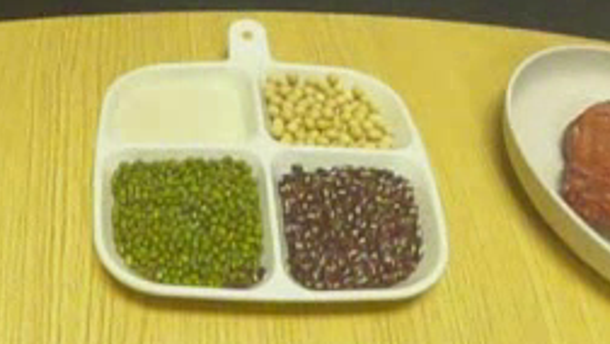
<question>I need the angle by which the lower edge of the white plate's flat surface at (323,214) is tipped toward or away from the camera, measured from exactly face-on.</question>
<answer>Toward by 39°</answer>
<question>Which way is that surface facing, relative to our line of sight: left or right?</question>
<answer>Right</answer>
